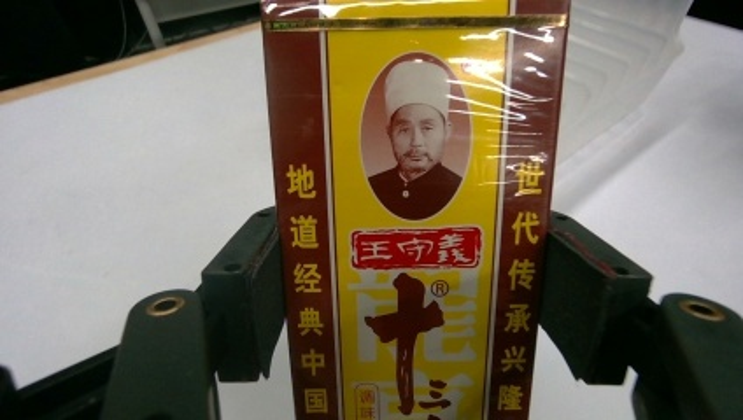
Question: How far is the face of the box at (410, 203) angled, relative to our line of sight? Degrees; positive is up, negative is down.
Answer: -14

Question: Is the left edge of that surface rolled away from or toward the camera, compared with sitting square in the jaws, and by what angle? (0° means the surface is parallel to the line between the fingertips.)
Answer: 0 degrees

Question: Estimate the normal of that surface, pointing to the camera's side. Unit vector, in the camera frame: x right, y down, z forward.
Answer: (0.00, 0.26, -0.97)

